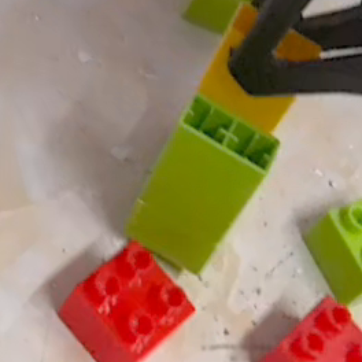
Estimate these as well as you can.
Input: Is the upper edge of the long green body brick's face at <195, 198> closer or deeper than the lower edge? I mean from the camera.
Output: Closer
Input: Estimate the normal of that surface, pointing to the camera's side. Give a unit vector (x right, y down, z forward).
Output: [-0.31, 0.56, -0.77]
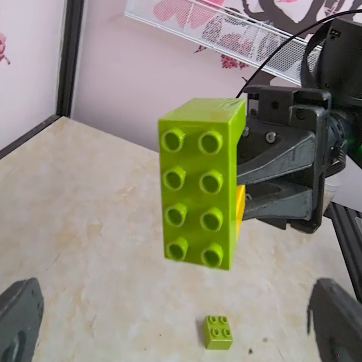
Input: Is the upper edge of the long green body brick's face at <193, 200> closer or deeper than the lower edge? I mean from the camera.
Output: Closer
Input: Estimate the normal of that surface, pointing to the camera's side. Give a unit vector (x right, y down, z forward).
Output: [-0.22, 0.35, -0.91]
